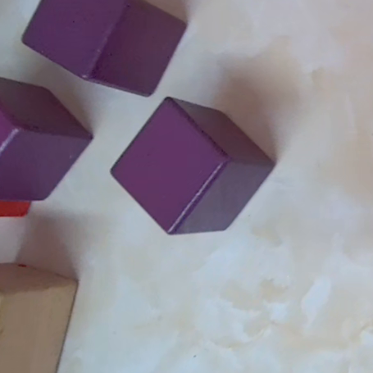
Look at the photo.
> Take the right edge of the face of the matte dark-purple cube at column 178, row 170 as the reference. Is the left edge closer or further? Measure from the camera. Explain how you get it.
Normal (right, down, forward): [-0.57, -0.01, -0.82]
Result: further
